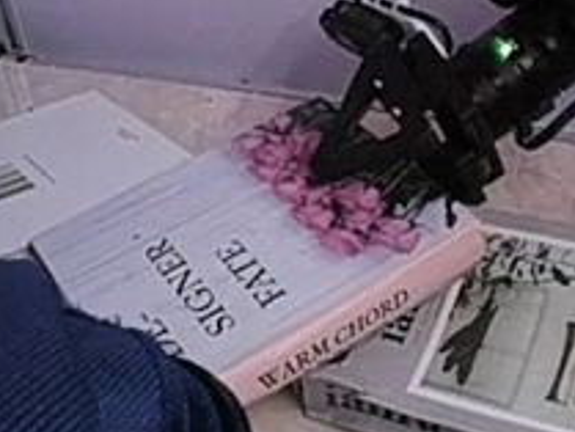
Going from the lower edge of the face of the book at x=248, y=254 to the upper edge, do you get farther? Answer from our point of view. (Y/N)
Y
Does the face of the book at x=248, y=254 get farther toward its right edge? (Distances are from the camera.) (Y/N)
N
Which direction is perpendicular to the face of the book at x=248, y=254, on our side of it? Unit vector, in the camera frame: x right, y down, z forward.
[-0.10, -0.73, -0.68]
